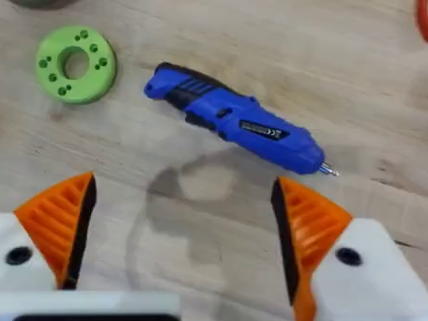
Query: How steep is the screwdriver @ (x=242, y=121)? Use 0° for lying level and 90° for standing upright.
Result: 3°
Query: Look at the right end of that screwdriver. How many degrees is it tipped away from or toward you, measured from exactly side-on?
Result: 0°
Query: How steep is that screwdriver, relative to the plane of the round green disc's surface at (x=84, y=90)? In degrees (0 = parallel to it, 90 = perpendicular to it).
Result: 4°
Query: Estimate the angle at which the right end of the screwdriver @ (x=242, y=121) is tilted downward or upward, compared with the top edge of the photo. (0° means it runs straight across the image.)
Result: Down by 29°
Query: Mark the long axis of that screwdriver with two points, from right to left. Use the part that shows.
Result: (x=338, y=174) and (x=152, y=71)
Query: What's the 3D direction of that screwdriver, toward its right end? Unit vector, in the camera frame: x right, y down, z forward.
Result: [0.86, 0.50, -0.01]
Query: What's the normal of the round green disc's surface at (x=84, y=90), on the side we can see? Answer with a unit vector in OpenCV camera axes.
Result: [0.06, 0.00, -1.00]
